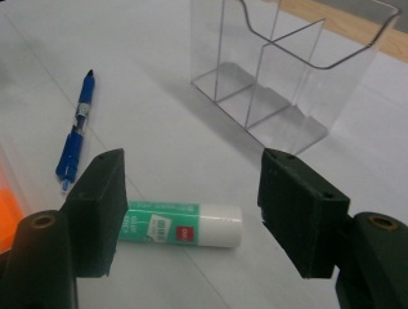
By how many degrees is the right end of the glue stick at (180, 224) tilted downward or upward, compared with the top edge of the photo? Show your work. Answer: Ends: right (241, 228); left (120, 220)
Result: 4° down
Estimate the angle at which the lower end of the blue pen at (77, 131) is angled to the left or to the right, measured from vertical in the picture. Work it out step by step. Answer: Ends: lower (61, 192); upper (92, 70)
Result: 14° left
